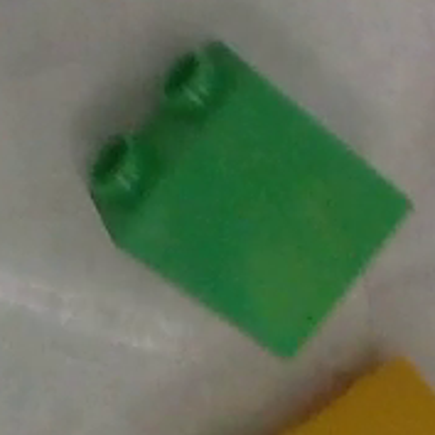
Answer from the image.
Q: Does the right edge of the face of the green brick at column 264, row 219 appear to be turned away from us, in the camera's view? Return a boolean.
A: True
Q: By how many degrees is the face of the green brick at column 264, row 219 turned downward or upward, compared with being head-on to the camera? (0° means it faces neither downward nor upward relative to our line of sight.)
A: Down by 29°.
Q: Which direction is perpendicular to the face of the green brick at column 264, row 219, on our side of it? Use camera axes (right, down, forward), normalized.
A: (0.35, 0.45, -0.82)
